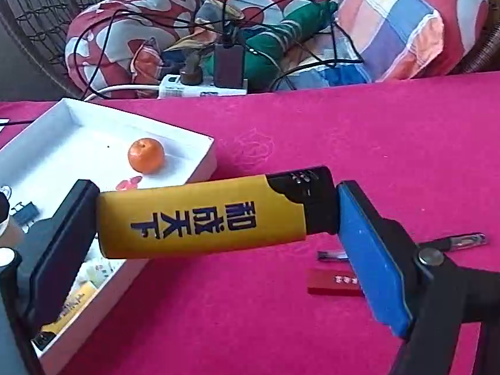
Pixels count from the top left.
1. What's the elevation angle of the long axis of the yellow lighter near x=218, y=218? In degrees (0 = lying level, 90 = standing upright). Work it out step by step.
Ends: right x=337, y=197; left x=97, y=229
Axis, left to right (right, down, forward): (0.99, -0.15, 0.08)
Up: (-0.15, -0.64, -0.76)
Result: 6°
